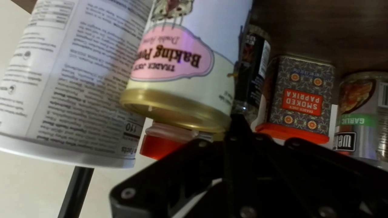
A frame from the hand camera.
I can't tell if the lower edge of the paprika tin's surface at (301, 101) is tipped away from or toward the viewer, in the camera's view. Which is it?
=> toward the viewer
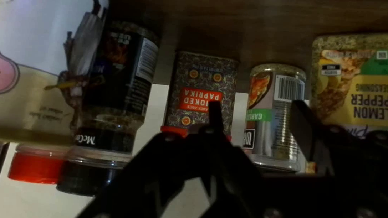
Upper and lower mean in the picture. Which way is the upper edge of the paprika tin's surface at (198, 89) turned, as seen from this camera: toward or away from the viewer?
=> away from the viewer
